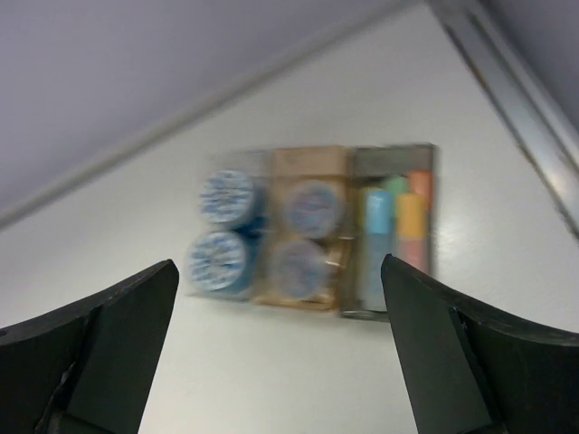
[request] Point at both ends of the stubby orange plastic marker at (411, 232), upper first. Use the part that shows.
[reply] (410, 193) and (413, 271)
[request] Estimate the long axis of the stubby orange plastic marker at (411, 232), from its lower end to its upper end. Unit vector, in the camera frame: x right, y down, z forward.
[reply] x=0.07, y=-0.95, z=0.31
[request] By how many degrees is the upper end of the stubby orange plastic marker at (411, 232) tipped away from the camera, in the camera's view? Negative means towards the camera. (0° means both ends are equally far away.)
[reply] 16
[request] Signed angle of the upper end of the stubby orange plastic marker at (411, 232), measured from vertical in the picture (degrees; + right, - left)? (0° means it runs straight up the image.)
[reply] -2
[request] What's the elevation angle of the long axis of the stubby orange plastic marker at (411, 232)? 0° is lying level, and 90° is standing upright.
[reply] 3°
